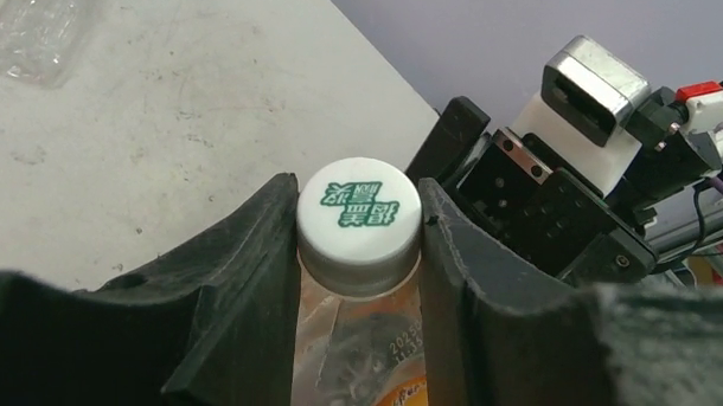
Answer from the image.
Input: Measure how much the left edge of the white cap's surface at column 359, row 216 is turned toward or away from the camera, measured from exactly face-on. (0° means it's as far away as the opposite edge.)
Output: 1° away from the camera
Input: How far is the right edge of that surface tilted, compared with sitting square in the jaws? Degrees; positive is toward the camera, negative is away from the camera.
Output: -1
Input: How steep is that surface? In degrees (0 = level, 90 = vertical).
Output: 34°
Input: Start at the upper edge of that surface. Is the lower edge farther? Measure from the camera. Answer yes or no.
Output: No
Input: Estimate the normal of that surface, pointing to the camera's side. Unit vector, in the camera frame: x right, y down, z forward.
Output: x=-0.01, y=-0.51, z=-0.86
